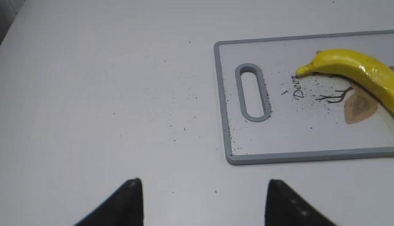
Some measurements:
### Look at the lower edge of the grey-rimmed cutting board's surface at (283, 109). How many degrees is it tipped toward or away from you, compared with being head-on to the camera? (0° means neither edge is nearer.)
toward me by 39 degrees

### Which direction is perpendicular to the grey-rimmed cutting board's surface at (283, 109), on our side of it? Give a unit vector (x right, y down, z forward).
(-0.06, -0.62, -0.78)

